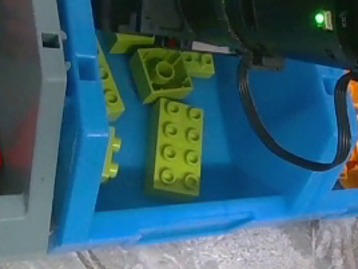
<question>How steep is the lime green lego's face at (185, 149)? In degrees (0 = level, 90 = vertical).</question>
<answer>1 degree.</answer>
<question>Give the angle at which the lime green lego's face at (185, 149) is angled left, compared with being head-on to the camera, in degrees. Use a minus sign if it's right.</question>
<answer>-25</answer>
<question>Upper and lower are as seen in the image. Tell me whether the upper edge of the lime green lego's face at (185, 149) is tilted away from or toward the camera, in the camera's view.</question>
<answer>Away from the camera.</answer>
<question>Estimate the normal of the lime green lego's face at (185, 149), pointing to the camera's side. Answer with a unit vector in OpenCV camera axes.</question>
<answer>[0.39, -0.35, -0.85]</answer>
